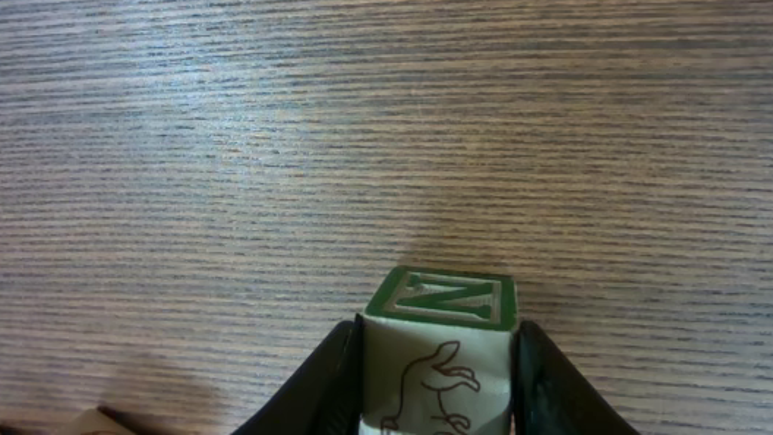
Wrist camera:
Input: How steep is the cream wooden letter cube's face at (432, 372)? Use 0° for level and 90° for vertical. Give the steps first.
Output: Normal (right, down, forward): x=-0.23, y=0.20, z=-0.95
Up: x=-0.25, y=0.22, z=-0.94
Result: 1 deg
